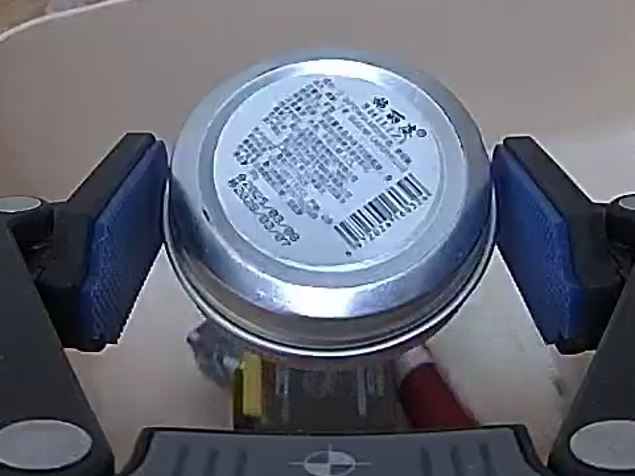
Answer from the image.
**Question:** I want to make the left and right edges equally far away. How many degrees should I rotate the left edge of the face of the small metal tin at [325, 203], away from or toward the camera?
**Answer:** turn it 1 deg toward the camera

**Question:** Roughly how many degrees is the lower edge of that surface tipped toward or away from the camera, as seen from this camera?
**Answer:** 19 deg toward

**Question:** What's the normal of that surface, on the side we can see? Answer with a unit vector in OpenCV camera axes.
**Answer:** x=-0.03, y=-0.30, z=-0.95

